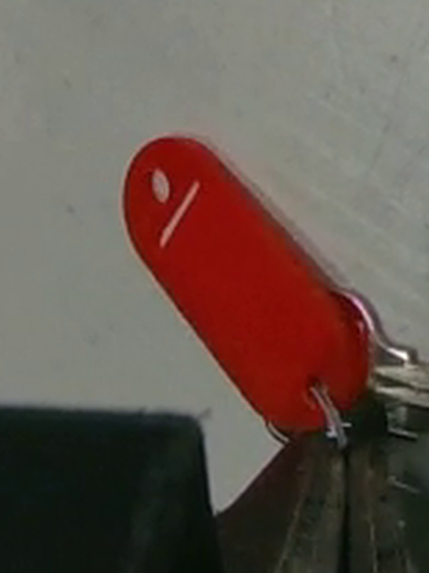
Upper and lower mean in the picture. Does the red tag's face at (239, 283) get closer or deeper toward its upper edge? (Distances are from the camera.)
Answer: Closer
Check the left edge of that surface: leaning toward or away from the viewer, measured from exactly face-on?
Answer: Away from the viewer
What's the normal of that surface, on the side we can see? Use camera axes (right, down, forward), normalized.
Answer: [-0.69, 0.26, -0.67]
